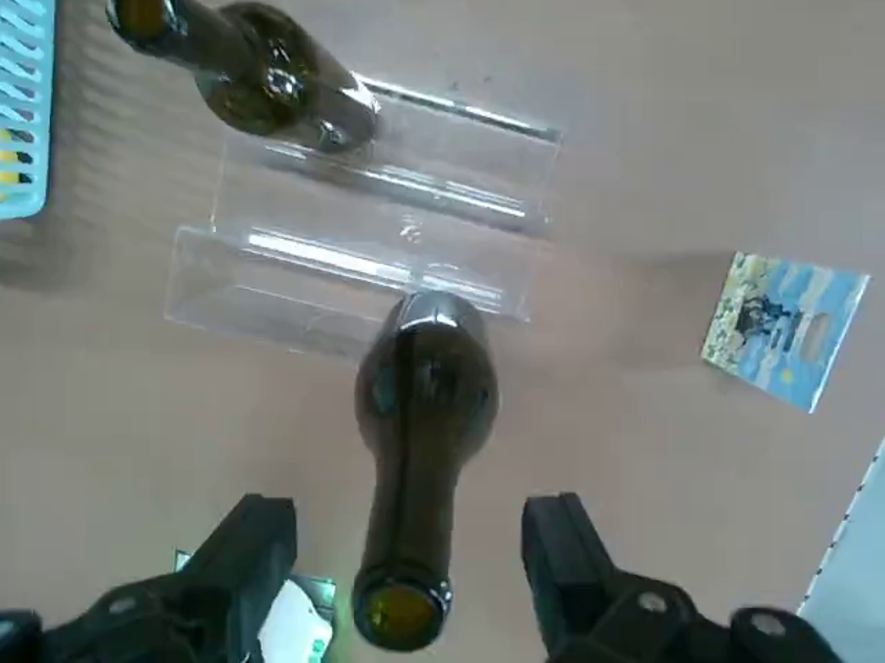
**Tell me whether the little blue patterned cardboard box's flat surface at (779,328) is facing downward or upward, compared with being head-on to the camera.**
up

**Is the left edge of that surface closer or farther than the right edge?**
farther

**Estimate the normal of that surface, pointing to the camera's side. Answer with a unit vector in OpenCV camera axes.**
(-0.96, -0.20, -0.17)

